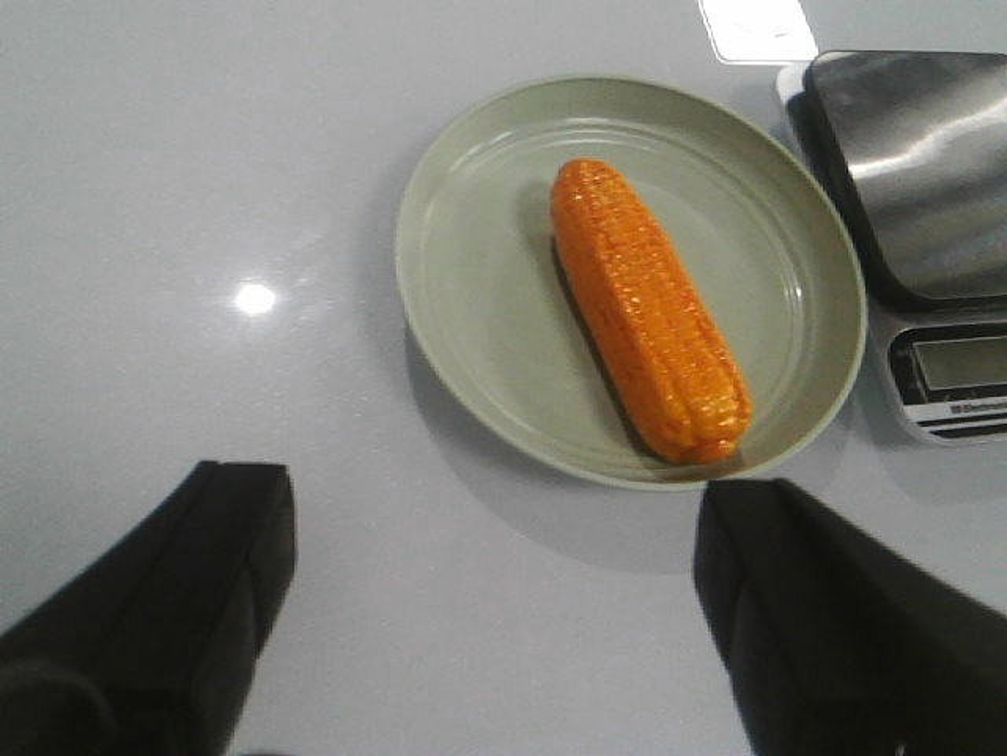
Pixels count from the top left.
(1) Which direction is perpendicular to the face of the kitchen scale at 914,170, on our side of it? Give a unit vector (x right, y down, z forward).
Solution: x=0.16, y=-0.40, z=-0.90
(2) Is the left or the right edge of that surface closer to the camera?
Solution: Left.
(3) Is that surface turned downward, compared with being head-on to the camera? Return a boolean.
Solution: False
